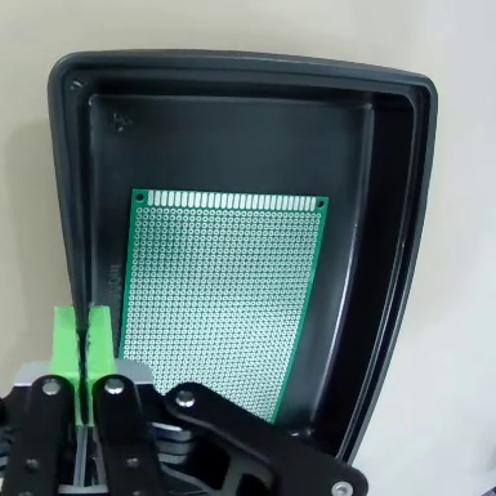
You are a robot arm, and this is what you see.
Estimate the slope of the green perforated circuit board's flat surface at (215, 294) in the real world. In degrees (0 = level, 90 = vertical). 1 degree
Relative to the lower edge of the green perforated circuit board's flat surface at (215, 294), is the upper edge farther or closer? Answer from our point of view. closer
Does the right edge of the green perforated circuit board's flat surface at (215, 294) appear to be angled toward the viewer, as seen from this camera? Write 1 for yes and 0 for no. 0
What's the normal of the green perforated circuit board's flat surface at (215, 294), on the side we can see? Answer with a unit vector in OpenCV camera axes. [0.34, 0.37, -0.87]
